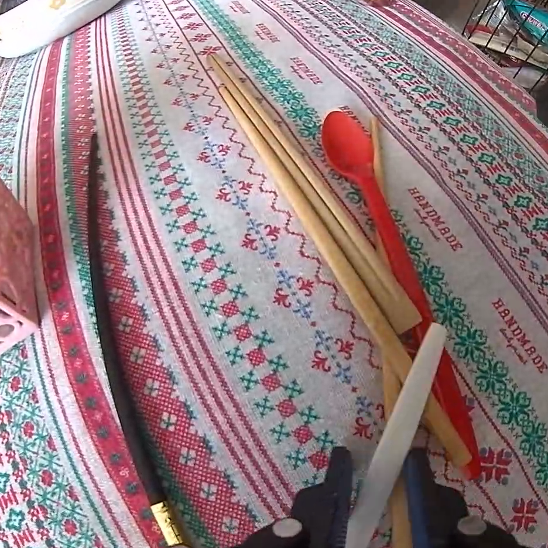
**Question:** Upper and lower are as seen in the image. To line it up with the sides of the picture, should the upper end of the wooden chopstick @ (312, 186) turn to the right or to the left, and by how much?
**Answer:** Turn it 36° right

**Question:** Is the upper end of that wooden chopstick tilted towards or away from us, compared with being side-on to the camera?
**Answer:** Away

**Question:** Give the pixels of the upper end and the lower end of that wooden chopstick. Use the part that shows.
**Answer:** (210, 55) and (411, 328)

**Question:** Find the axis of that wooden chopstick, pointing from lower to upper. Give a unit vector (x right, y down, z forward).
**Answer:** (-0.46, -0.77, 0.45)

